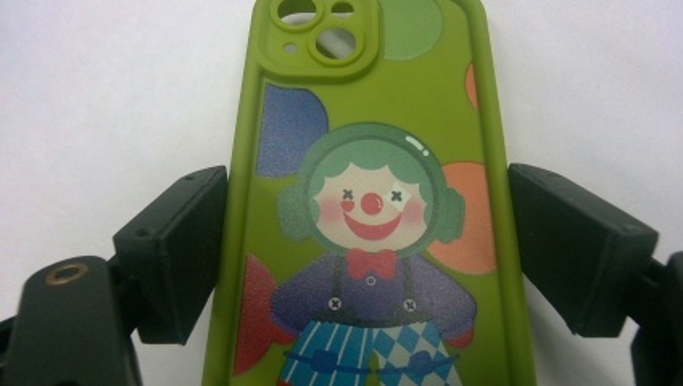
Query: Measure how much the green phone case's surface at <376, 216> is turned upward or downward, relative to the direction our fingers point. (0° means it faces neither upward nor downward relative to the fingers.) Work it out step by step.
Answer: Normal (right, down, forward): [-0.03, -0.31, -0.95]
Fingers: [-0.01, -0.31, 0.95]
Result: 36° upward
